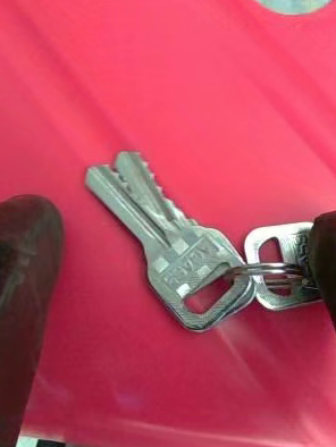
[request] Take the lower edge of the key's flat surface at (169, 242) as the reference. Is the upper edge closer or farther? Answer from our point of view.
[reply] Farther.
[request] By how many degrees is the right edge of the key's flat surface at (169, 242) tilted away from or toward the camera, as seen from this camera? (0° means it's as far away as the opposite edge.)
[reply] 1 degree toward.
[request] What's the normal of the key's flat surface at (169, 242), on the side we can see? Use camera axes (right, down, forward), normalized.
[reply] x=-0.02, y=-0.35, z=-0.94
